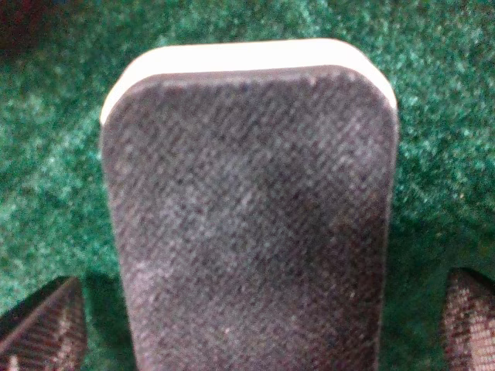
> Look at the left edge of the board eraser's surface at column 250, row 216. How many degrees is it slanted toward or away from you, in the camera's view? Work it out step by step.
Normal (right, down, forward): [0.02, 0.37, -0.93]
Result: Toward me by 2 degrees
